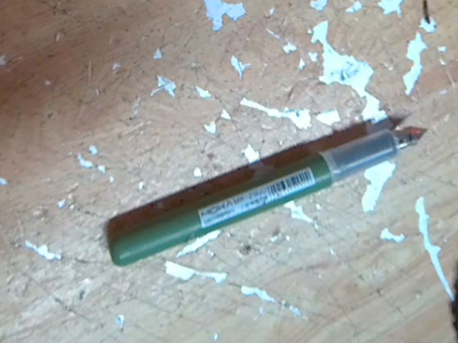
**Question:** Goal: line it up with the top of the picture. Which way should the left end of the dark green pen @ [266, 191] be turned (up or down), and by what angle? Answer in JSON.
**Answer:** {"turn": "up", "degrees": 21}

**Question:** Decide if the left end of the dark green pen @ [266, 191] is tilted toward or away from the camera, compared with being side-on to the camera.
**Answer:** Toward.

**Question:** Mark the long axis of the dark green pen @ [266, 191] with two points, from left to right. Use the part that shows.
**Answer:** [110, 252] and [423, 129]

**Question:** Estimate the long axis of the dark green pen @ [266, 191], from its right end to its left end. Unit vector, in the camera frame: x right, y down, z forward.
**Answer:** [-0.92, 0.31, -0.25]

